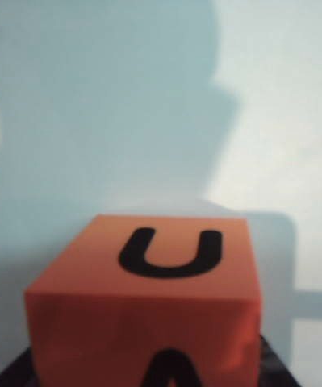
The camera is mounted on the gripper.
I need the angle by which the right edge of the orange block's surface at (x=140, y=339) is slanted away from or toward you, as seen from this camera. Toward by 10°.
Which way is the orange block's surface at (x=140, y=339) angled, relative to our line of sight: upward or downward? Down.
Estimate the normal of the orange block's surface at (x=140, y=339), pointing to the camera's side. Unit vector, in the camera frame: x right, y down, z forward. x=-0.10, y=0.20, z=-0.97
